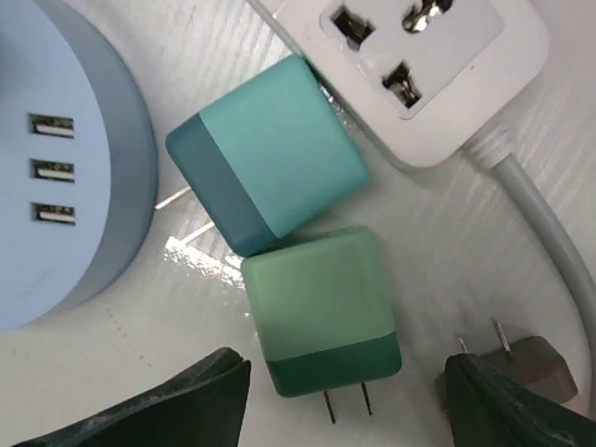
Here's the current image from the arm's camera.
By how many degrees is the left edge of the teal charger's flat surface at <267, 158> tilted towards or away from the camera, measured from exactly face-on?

9° away from the camera.

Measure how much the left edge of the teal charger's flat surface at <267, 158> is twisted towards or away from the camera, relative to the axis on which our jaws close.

1° towards the camera.

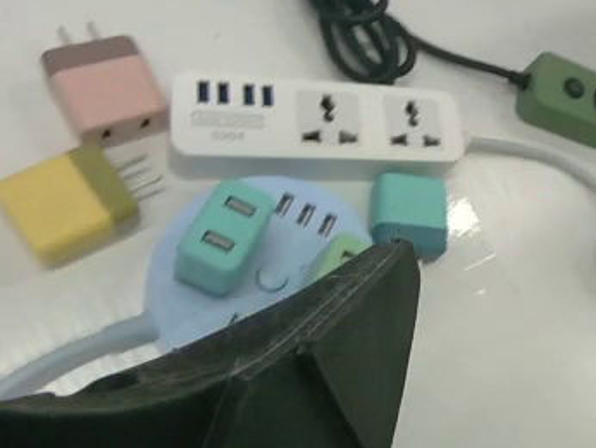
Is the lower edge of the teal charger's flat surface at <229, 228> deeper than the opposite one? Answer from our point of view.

No.

